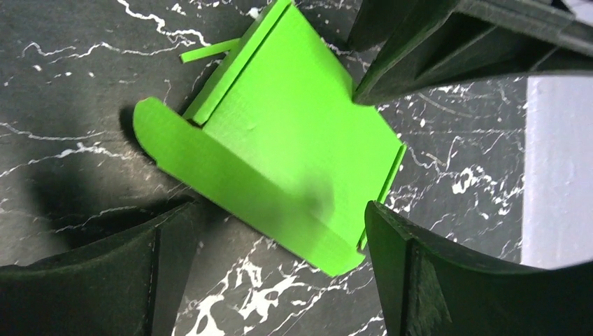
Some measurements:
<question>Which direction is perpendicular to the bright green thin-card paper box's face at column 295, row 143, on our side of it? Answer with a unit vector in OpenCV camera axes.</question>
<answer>x=0.57, y=0.05, z=-0.82</answer>
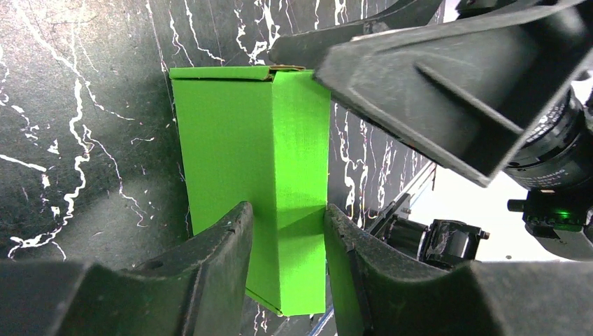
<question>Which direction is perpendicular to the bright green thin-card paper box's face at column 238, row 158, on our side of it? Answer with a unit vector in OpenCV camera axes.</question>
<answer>x=-0.63, y=0.24, z=-0.73</answer>
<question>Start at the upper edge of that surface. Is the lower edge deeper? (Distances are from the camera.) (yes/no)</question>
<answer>Yes.</answer>
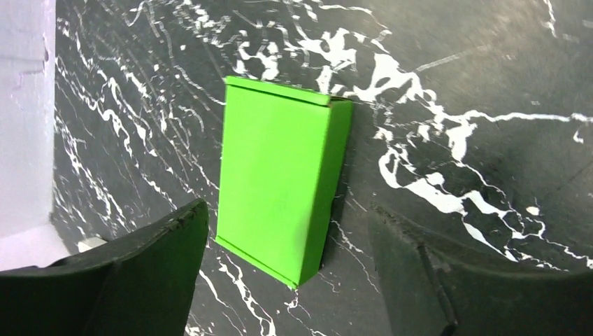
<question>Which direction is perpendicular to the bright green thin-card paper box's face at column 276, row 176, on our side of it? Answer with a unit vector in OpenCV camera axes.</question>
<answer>x=-0.57, y=0.18, z=-0.80</answer>
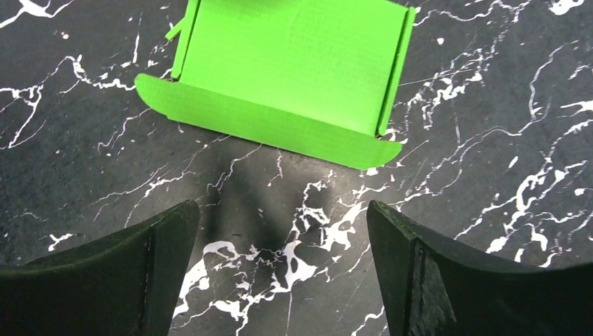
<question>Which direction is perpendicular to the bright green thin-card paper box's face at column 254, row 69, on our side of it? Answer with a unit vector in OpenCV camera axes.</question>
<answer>x=0.12, y=0.05, z=-0.99</answer>
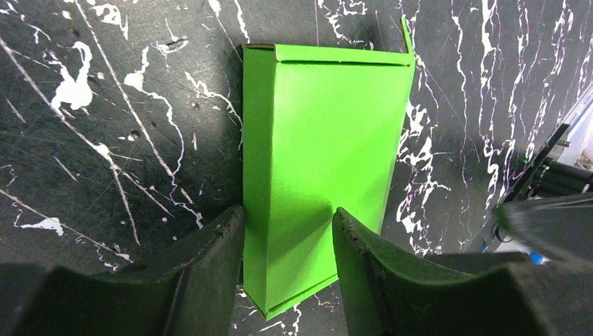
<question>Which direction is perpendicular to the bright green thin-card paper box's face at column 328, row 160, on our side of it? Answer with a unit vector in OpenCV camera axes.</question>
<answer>x=0.61, y=0.34, z=-0.71</answer>
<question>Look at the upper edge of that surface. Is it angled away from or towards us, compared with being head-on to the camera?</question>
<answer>Towards.</answer>
